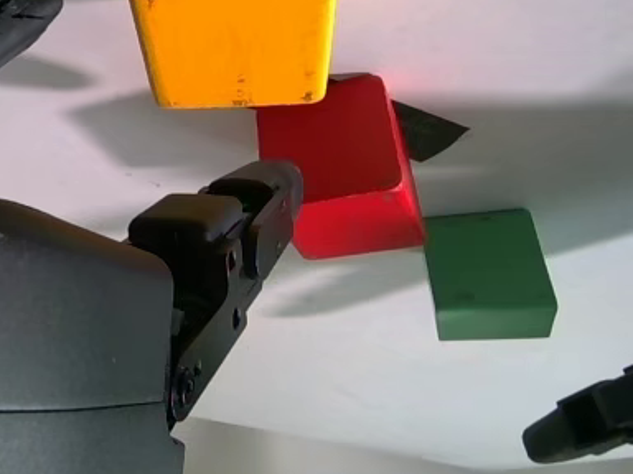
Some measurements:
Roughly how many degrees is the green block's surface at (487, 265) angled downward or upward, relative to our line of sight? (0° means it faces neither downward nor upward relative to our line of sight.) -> Upward by 22°.
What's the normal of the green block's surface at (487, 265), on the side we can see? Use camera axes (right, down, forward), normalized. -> [-0.17, -0.41, -0.90]
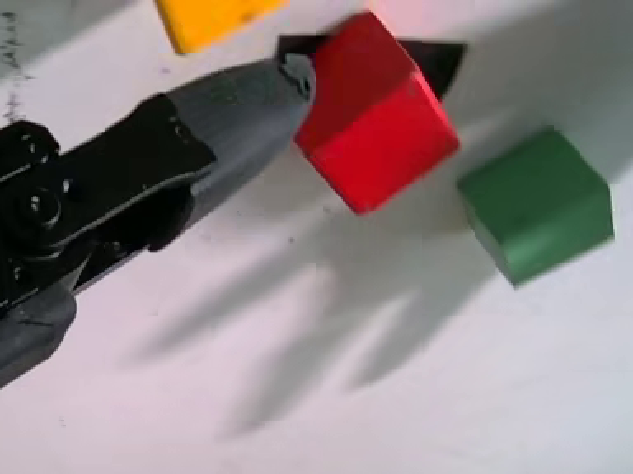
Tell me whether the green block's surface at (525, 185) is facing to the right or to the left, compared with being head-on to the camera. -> To the left.
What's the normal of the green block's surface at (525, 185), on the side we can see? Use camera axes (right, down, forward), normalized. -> [-0.42, -0.51, -0.75]
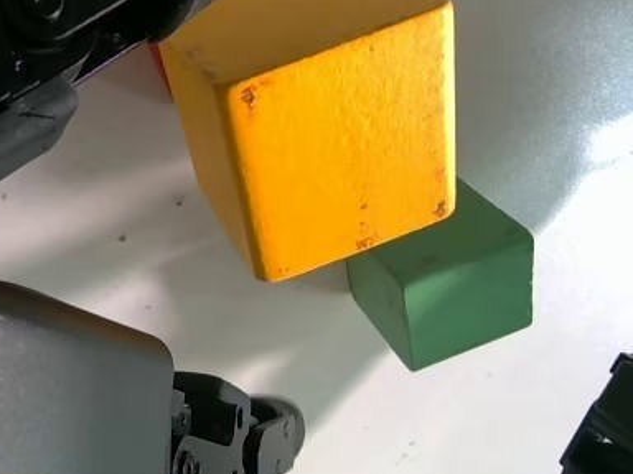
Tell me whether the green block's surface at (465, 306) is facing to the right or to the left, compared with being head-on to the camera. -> To the right.
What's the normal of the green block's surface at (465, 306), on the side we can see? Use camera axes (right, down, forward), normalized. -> [0.39, 0.52, -0.76]
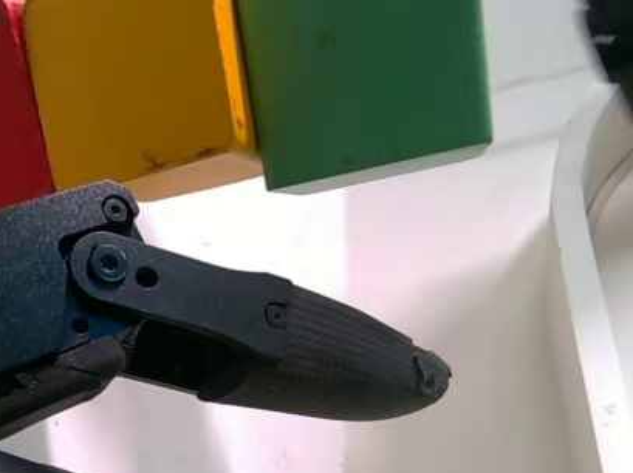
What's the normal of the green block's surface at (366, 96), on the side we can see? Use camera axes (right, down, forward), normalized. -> [-0.13, 0.09, -0.99]
